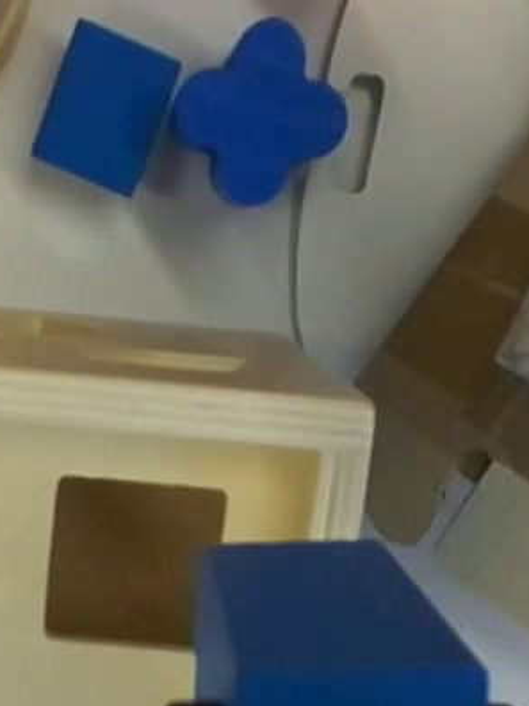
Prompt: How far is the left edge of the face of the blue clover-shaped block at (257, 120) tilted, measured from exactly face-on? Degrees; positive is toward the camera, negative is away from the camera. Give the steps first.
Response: Normal (right, down, forward): [0.17, 0.18, -0.97]
Result: 10

